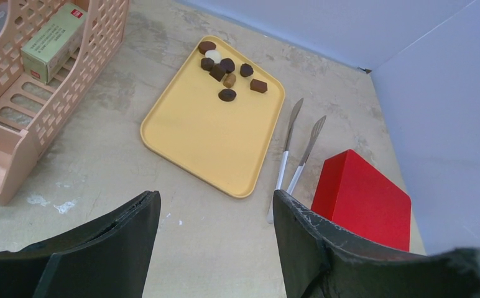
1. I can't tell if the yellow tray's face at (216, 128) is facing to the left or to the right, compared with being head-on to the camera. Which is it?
to the right
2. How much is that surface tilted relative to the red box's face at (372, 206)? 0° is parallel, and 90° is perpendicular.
1 deg
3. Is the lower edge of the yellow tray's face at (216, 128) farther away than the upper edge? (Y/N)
N
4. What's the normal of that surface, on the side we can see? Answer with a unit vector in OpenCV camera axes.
(0.48, -0.37, -0.80)
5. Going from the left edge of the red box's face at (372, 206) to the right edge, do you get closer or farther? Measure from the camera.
farther
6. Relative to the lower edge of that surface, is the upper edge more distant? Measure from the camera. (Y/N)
Y
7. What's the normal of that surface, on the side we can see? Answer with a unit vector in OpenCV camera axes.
(0.46, -0.36, -0.81)
